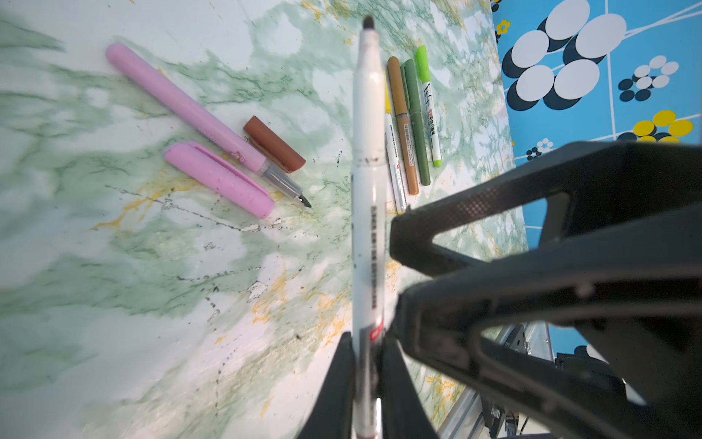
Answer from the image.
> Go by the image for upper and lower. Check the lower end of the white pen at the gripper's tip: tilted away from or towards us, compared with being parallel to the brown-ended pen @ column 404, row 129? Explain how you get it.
Ends: lower column 364, row 438; upper column 373, row 16
Axis, upper to lower (right, down, forward): (0.00, 0.94, 0.33)
Other ends: lower column 415, row 194; upper column 392, row 56
Other axis, upper to lower: (0.19, 0.98, 0.09)
Result: Away from us.
